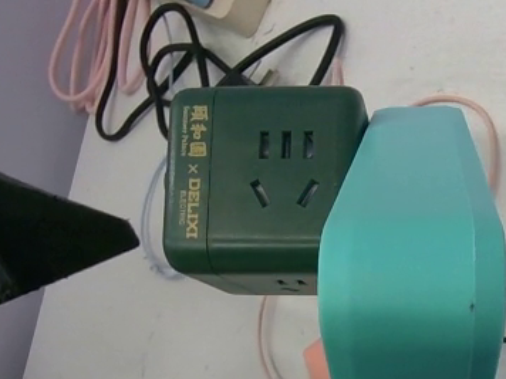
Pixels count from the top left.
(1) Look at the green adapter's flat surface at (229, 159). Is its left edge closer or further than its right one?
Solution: further
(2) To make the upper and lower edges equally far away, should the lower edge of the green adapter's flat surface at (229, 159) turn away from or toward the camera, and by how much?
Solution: turn it 22° away from the camera
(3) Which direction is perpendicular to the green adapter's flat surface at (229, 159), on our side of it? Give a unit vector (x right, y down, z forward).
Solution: (-0.32, -0.30, -0.90)
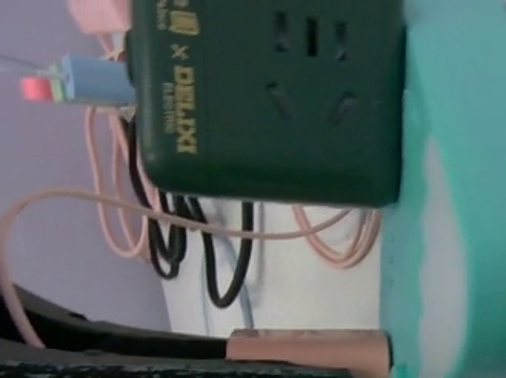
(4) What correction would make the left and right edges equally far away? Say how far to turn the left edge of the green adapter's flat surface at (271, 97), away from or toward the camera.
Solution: turn it 5° toward the camera
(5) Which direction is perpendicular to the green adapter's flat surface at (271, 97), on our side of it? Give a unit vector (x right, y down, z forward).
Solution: (-0.13, -0.02, -0.99)
